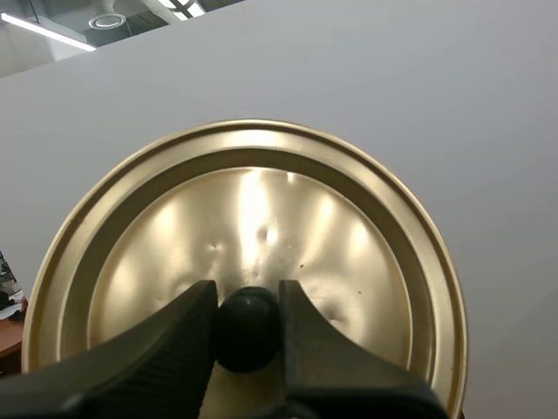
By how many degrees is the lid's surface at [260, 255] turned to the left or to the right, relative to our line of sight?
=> 4° left.
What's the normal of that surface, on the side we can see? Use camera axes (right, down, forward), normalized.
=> [-0.02, -0.19, -0.98]
